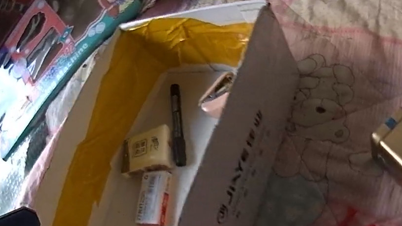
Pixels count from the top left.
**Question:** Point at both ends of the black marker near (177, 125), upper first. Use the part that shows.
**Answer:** (174, 83) and (180, 166)

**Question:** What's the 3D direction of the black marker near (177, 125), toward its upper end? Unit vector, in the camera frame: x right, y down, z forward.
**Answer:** [-0.10, -0.79, 0.60]

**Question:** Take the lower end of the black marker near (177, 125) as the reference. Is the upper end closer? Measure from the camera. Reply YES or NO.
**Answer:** NO

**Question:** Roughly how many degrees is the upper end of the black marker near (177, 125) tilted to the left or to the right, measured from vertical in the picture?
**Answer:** left by 4 deg

